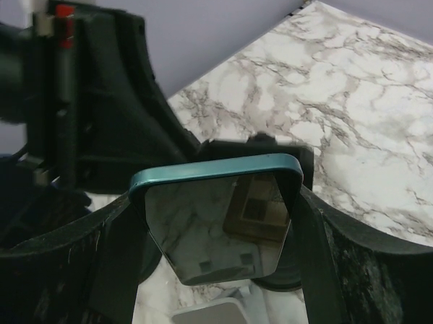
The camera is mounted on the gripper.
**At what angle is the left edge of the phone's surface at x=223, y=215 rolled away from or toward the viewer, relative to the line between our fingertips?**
7 degrees toward the viewer

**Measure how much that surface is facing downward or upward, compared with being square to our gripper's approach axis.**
4 degrees upward

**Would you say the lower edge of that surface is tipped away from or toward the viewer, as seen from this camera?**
Away from the viewer

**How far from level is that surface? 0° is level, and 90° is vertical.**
82 degrees

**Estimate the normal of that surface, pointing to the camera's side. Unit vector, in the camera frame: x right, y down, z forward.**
[0.08, 0.73, -0.68]

